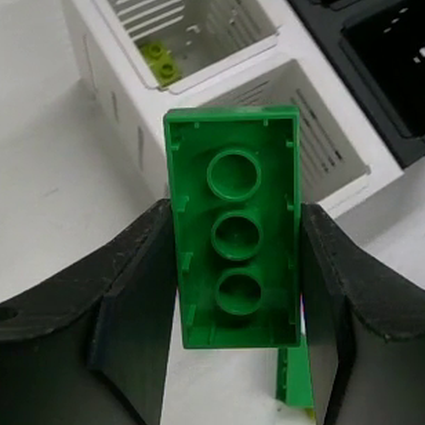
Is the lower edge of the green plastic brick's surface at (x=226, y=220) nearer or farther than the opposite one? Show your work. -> Normal (right, down, forward): [-0.08, 0.32, -0.94]
Result: Farther.
